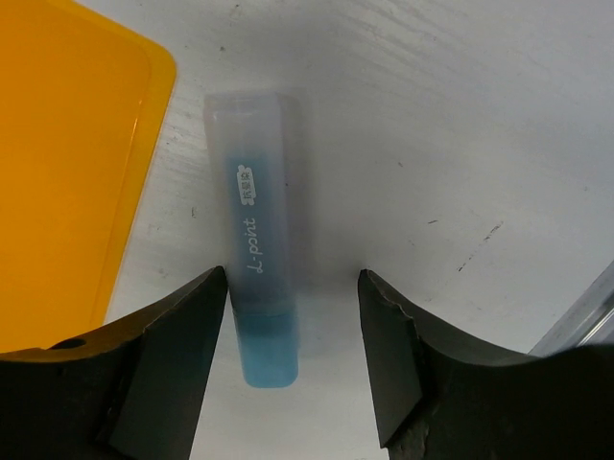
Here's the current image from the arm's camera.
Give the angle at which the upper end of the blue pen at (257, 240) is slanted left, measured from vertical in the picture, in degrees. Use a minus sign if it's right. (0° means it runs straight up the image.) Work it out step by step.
Ends: upper (241, 93); lower (275, 387)
Result: 7

